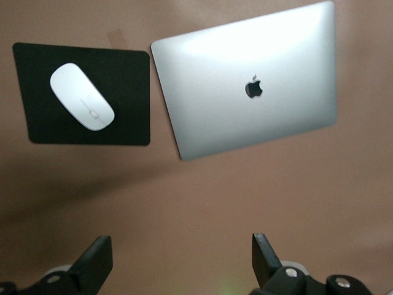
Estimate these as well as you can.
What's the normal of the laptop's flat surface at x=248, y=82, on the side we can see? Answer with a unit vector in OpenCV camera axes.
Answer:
[0.10, 0.33, -0.94]
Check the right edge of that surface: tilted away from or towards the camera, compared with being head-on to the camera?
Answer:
Away from the camera
